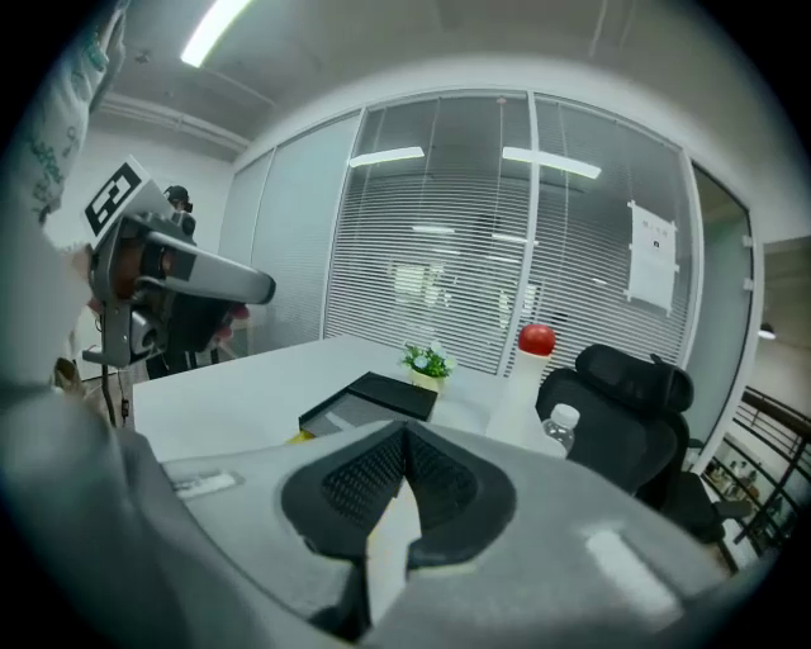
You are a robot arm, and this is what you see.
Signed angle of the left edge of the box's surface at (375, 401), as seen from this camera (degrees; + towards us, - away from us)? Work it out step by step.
Normal (right, down, forward): x=0.11, y=-0.96, z=-0.24
Result: 4
